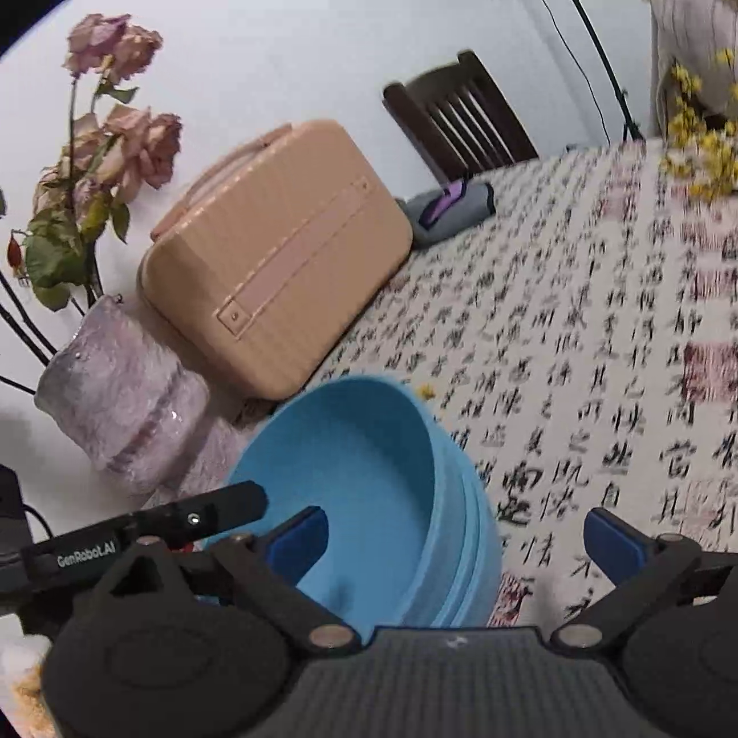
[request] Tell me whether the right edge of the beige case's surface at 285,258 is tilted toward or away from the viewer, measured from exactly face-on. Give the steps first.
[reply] Normal (right, down, forward): (0.61, 0.04, -0.79)
Result: away
